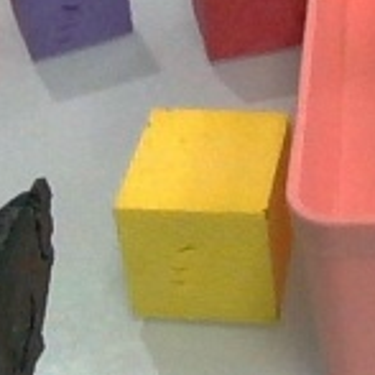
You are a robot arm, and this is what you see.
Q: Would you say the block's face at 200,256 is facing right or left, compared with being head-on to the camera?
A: left
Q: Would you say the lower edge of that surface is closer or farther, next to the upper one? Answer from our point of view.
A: farther
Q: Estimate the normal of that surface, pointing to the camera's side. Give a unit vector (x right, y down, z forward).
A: [-0.22, 0.67, -0.71]
